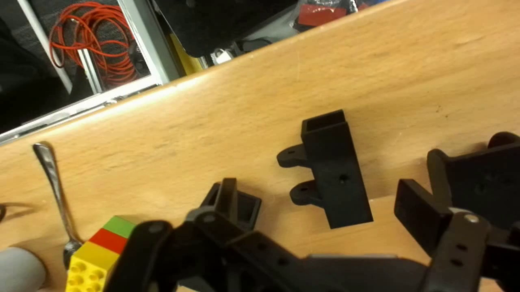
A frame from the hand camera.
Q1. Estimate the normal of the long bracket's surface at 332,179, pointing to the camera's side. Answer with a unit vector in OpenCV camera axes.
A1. [-0.26, 0.37, -0.89]

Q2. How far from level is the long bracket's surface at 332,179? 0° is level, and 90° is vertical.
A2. 6°

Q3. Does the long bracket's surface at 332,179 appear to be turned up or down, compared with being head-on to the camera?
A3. down

